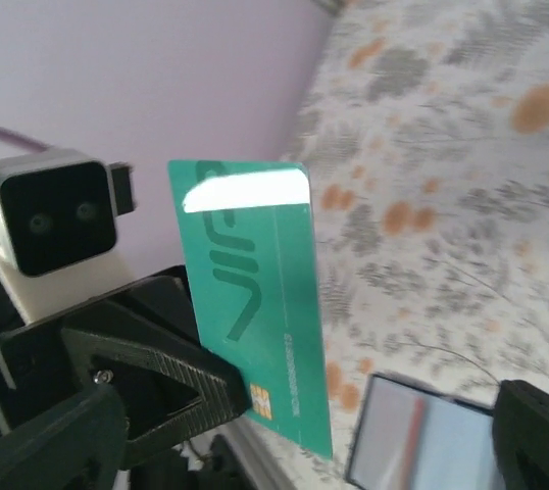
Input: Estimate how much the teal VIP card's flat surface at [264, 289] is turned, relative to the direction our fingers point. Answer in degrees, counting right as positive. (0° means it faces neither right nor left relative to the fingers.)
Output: -36
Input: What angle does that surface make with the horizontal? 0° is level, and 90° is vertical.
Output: 41°
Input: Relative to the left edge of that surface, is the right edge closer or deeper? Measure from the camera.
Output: closer
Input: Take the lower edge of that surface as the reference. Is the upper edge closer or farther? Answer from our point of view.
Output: closer
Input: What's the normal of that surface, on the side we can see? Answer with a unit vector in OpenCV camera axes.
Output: (-0.65, 0.32, -0.69)
